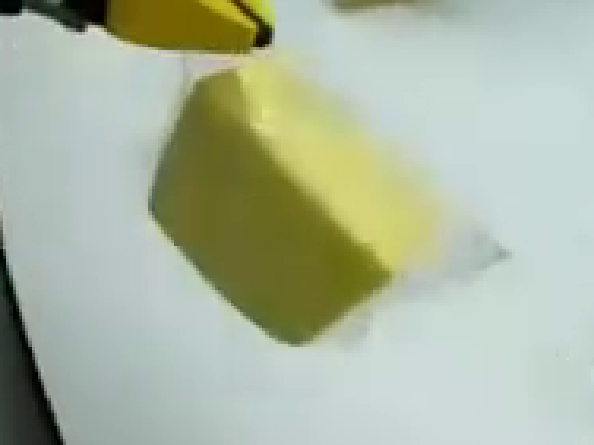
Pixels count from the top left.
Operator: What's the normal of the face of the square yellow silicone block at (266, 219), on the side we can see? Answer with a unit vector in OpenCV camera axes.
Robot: (-0.62, 0.39, -0.68)
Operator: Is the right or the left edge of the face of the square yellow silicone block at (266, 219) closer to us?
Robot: The right edge.
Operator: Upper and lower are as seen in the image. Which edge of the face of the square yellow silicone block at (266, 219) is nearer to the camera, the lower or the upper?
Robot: The upper edge.
